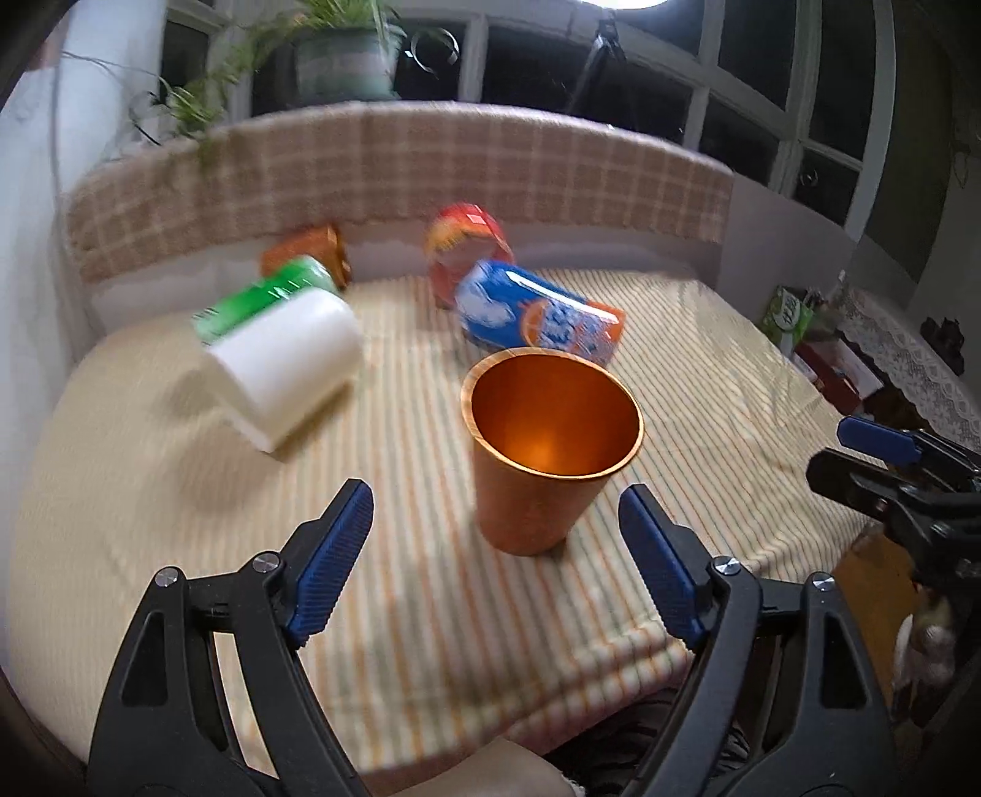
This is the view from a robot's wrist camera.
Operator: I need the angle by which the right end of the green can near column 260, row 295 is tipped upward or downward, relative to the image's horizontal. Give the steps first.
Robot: Ends: right column 325, row 259; left column 197, row 336
Result: Up by 31 degrees.
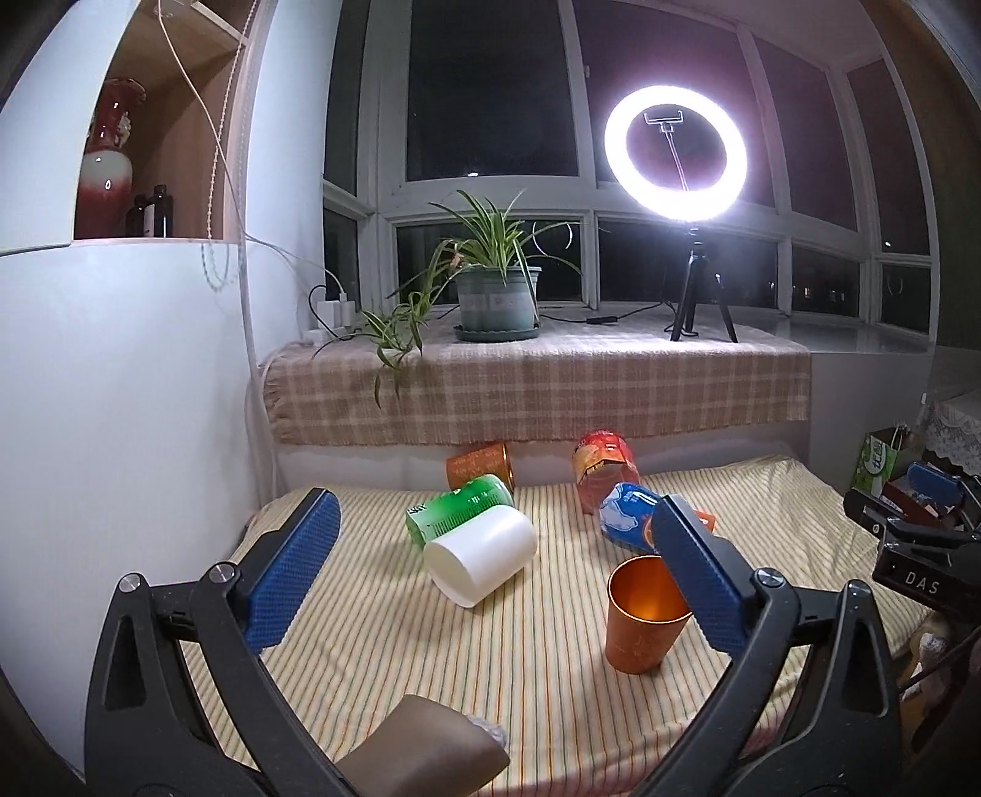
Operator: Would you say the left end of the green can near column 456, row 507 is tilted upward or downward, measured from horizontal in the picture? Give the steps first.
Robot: Ends: left column 407, row 531; right column 505, row 481
Result: Down.
